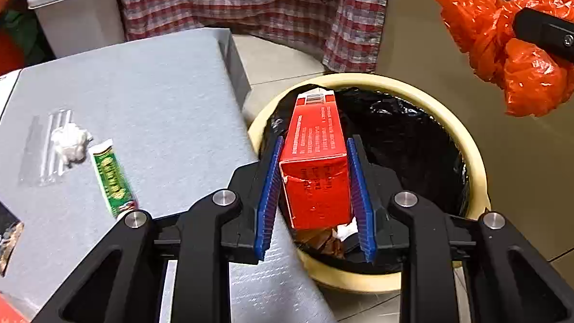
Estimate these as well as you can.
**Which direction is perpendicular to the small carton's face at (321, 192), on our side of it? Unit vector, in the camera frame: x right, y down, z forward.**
(-0.10, 0.38, -0.92)

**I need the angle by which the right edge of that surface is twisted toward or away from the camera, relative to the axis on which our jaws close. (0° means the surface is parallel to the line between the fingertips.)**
1° toward

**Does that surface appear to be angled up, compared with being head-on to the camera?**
Nope

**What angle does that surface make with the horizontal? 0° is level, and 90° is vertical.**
54°

